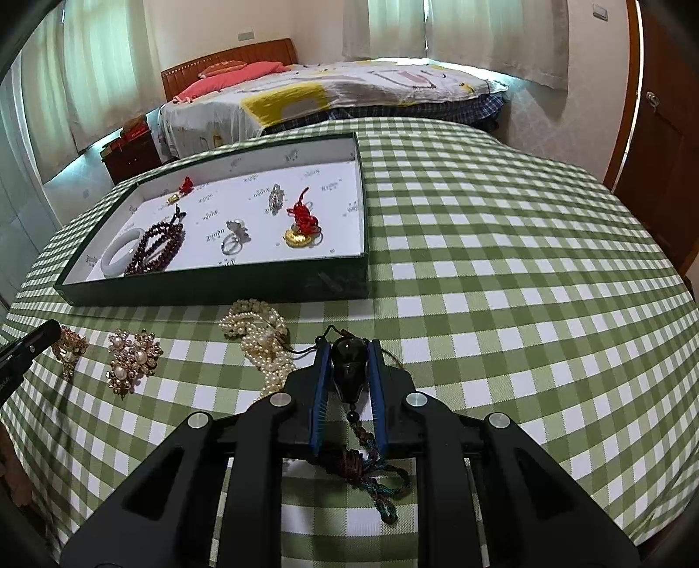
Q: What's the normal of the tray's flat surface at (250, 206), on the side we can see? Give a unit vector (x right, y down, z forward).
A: [-0.08, -0.65, -0.76]
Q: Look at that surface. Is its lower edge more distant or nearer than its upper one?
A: Nearer.
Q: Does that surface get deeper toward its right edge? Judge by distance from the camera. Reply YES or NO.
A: NO
